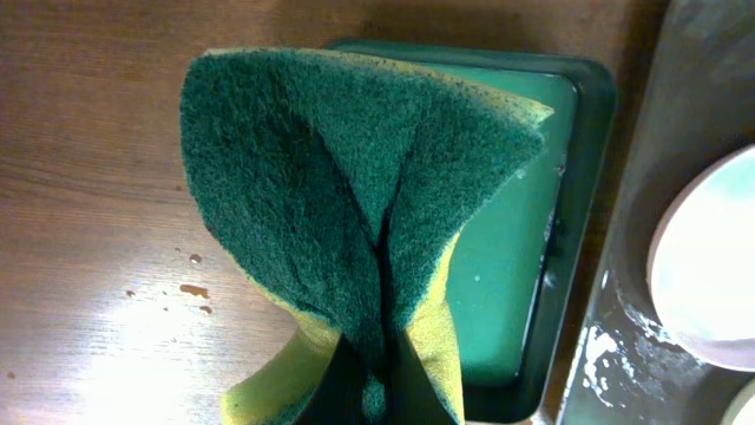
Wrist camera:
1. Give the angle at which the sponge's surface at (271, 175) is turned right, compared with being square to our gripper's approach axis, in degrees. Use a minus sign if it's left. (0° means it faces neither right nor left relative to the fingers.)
4
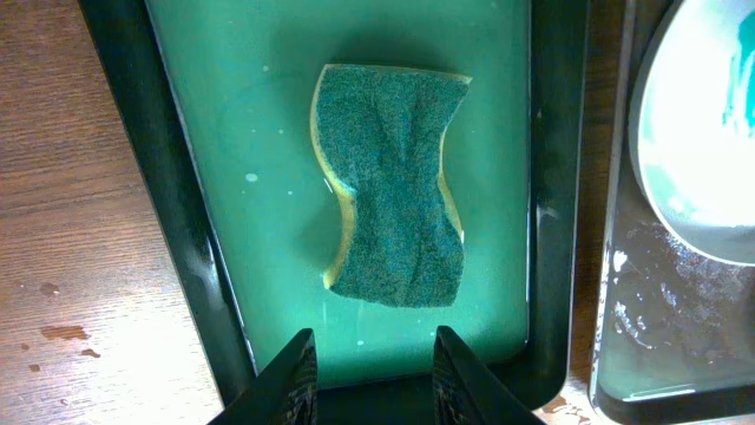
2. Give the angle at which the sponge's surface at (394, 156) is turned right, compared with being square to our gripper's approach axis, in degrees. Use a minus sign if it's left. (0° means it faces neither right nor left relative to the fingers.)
3
